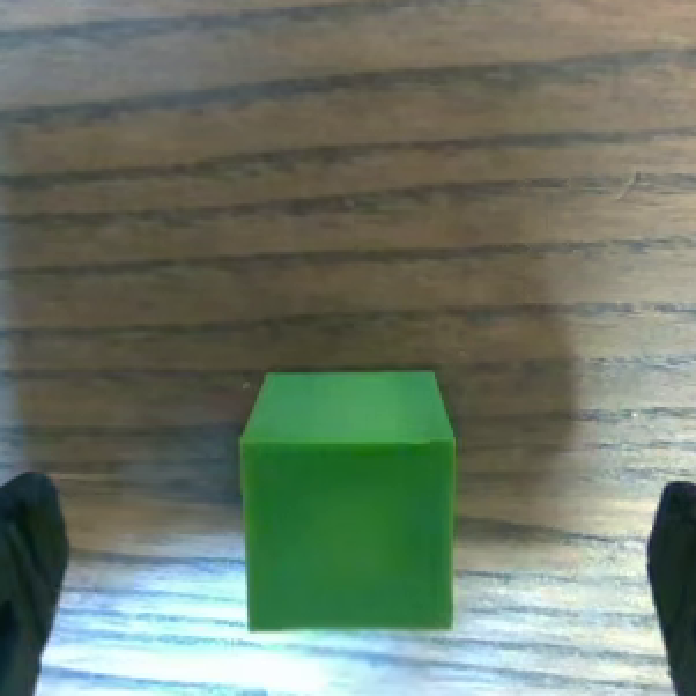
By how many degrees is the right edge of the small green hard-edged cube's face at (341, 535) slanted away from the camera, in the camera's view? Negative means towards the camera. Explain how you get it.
Normal (right, down, forward): x=-0.02, y=0.21, z=-0.98
Result: -2

